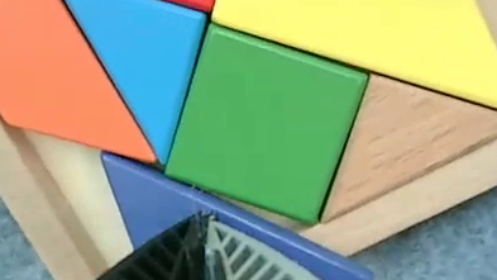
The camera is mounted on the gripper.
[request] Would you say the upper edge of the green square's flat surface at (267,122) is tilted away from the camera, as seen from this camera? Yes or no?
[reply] No.
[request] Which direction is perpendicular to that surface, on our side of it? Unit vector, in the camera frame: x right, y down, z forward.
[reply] [-0.06, 0.18, -0.98]
